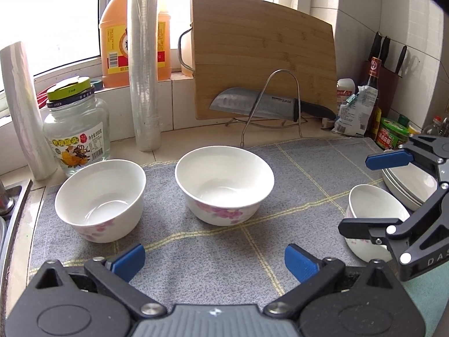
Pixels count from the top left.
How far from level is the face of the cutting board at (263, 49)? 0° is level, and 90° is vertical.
70°
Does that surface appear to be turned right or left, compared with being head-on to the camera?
right
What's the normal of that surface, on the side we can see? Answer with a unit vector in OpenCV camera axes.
x=0.40, y=0.25, z=-0.88
